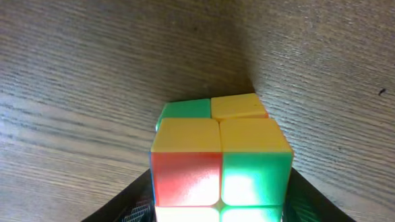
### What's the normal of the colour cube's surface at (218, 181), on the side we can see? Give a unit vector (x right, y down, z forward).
[-0.05, 0.37, -0.93]

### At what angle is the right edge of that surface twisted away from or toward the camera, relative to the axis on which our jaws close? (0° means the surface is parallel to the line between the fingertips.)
away by 2 degrees

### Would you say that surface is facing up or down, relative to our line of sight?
down

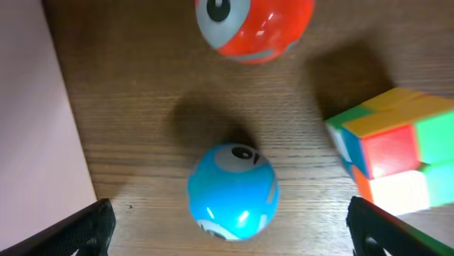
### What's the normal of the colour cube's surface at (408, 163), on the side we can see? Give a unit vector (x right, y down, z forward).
[-0.12, 0.28, -0.95]

